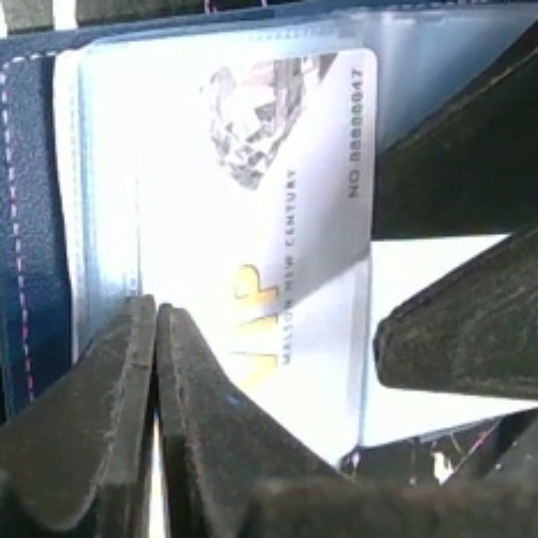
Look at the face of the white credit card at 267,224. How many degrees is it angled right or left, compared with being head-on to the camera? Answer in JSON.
{"direction": "right", "degrees": 42}

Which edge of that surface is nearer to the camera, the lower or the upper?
The upper edge.

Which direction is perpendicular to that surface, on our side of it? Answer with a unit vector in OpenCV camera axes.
x=0.64, y=0.30, z=-0.71

